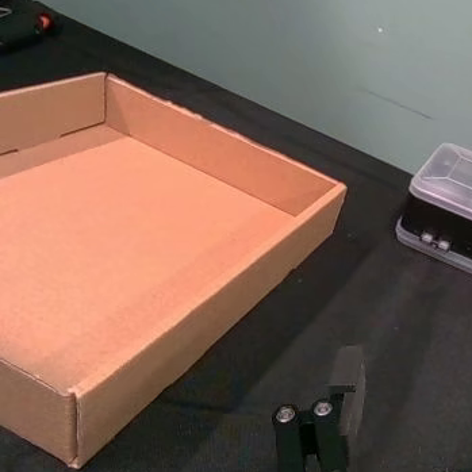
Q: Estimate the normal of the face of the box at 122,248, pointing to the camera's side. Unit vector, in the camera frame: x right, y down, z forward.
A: x=0.12, y=-0.79, z=-0.61
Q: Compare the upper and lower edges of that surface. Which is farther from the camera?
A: the upper edge
